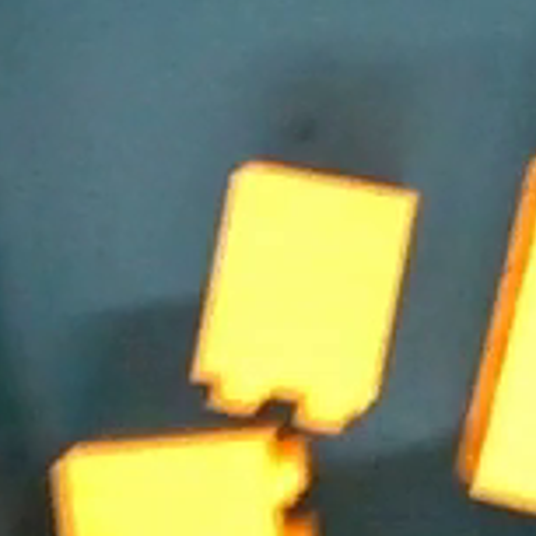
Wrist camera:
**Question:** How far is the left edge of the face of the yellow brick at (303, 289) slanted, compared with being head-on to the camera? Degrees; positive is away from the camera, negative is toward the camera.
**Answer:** 1

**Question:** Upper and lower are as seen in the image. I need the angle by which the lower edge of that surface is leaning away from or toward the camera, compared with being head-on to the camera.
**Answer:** 1° toward the camera

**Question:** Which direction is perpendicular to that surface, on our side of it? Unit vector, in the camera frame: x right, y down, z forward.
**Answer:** [-0.05, -0.03, -1.00]

